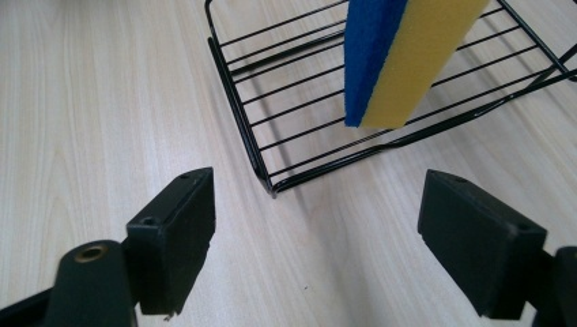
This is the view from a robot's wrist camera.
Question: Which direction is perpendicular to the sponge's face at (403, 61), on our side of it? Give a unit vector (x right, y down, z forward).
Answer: [-0.06, 0.91, -0.41]

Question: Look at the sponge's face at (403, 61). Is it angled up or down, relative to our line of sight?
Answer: Down.

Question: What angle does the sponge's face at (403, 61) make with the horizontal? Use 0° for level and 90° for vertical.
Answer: 86°.

